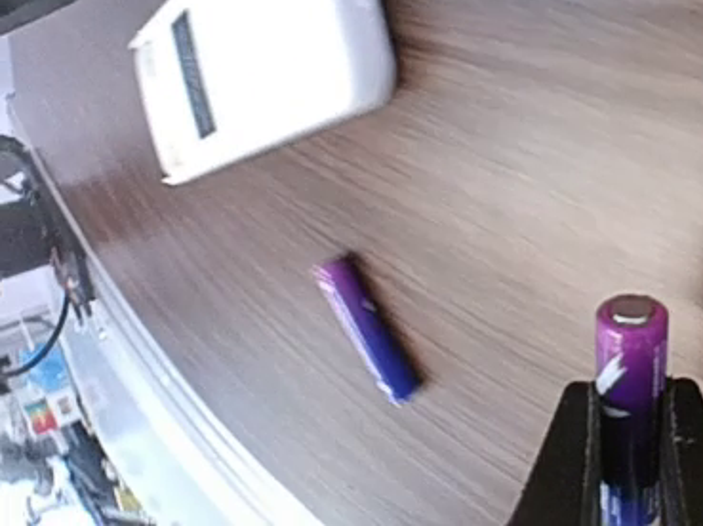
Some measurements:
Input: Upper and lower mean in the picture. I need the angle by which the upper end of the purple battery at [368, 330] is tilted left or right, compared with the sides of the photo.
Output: Left by 32 degrees
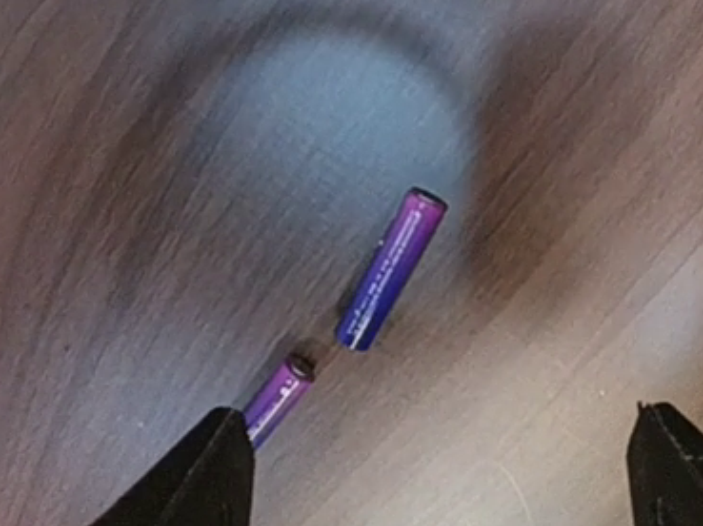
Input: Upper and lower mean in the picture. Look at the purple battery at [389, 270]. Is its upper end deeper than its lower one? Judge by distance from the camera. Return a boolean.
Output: False
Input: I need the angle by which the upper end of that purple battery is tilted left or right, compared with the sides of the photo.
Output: Right by 29 degrees
